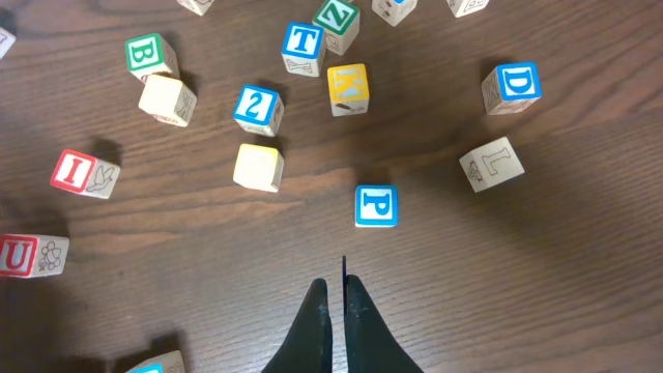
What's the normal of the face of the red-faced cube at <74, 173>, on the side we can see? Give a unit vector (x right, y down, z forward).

(-0.02, -0.16, -0.99)

